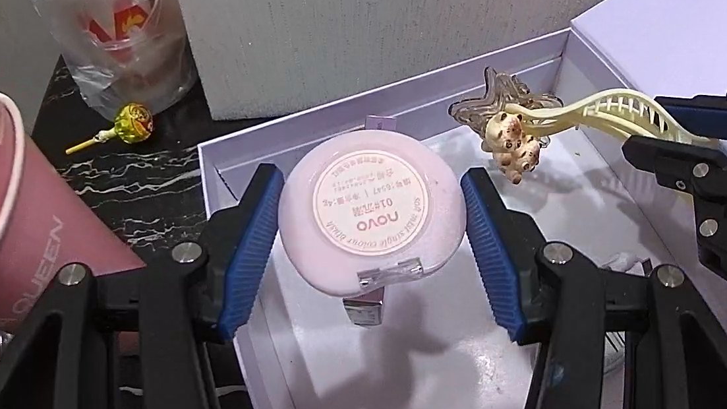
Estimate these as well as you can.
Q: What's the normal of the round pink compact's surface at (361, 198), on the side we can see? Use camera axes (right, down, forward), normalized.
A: (0.02, -0.33, -0.94)
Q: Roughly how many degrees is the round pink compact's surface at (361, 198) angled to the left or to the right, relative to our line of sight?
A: Right by 1°.
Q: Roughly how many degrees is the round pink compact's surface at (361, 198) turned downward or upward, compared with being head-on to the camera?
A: Up by 20°.
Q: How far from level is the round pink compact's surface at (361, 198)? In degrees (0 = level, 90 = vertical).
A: 8°.
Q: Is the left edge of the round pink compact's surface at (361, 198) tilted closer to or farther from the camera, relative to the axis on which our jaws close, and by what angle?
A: Closer by 1°.
